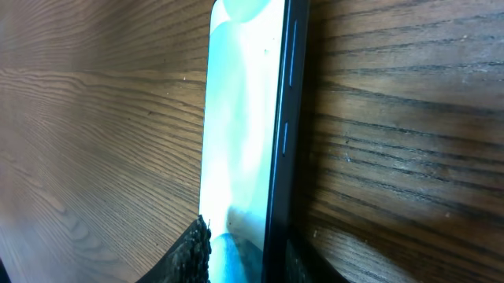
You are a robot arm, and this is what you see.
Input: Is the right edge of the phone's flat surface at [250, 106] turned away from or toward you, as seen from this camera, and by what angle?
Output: Toward by 41 degrees.
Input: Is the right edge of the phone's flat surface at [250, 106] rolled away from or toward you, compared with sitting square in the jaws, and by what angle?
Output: Toward by 41 degrees.
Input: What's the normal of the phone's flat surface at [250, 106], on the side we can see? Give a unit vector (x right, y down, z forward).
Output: (-0.65, 0.00, -0.76)
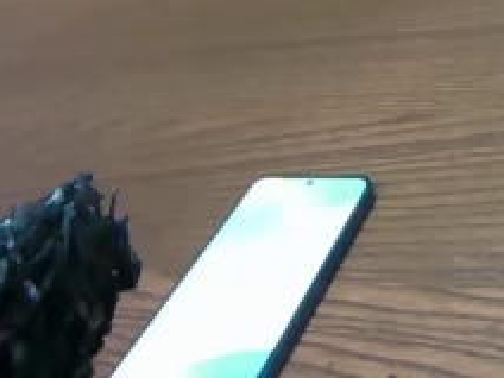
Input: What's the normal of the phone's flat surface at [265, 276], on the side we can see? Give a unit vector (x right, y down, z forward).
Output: (-0.40, -0.73, -0.55)
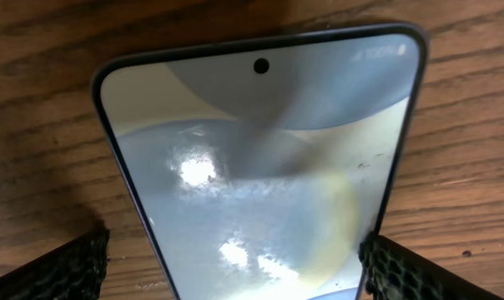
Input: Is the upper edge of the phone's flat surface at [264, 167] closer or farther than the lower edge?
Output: Closer.
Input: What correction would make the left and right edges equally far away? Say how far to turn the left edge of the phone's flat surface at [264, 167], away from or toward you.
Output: Turn it away from me by 8 degrees.
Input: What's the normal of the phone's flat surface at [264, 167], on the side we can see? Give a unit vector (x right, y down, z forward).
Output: (0.07, 0.49, -0.87)
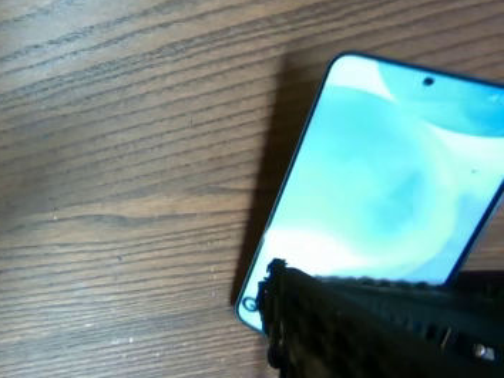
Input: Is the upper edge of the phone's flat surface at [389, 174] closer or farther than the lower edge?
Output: Closer.
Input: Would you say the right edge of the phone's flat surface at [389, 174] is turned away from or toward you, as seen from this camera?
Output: Away.
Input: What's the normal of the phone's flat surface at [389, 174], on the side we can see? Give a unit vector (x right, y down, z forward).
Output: (0.19, 0.45, -0.87)
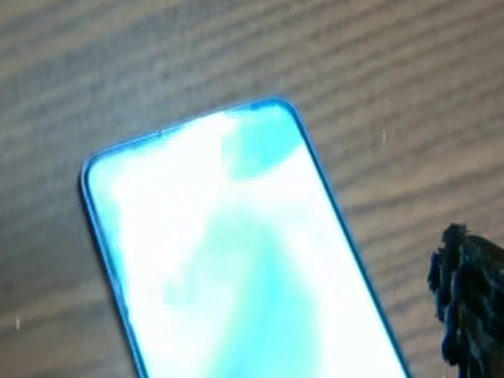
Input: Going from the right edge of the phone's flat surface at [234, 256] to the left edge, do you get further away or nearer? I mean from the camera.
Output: Nearer.
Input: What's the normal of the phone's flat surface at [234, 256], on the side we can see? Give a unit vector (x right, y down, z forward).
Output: (0.26, -0.15, -0.95)
